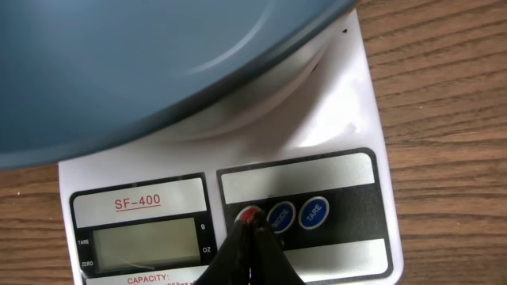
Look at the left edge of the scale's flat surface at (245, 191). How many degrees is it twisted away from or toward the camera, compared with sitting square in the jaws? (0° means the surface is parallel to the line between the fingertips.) Away from the camera by 6°
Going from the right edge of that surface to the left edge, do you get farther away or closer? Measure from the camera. Farther away
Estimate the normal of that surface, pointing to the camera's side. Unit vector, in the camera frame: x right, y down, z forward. (-0.11, -0.02, -0.99)
